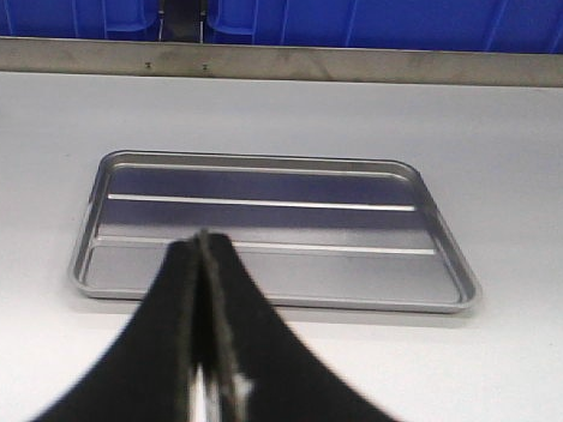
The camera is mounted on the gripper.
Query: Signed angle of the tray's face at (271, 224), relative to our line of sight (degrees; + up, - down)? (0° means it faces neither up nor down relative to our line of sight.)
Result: 51
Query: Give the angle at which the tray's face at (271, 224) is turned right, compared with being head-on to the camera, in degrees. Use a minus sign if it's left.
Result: 9
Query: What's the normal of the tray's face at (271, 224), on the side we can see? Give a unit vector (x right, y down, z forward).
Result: (0.11, -0.78, -0.61)
